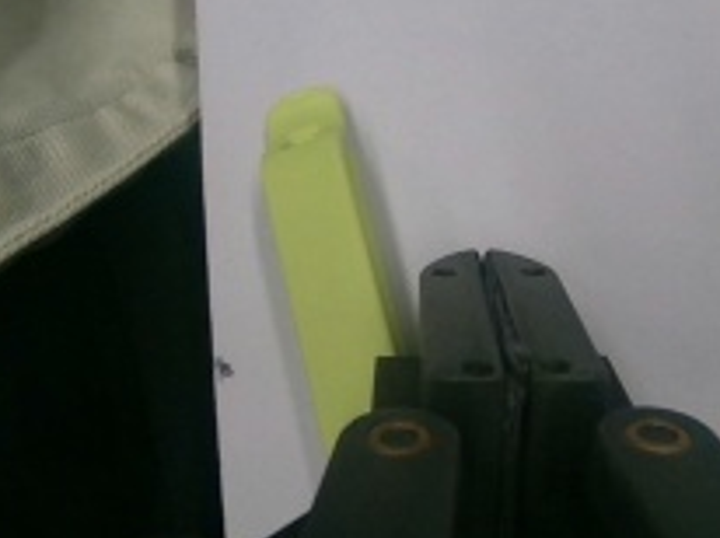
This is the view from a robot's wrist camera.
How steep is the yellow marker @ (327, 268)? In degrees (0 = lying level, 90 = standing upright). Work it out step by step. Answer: Ends: upper (293, 91); lower (360, 443)
Axis, lower to upper (right, down, forward): x=-0.19, y=-0.94, z=0.27
Up: x=-0.23, y=-0.27, z=-0.94
Result: 2°
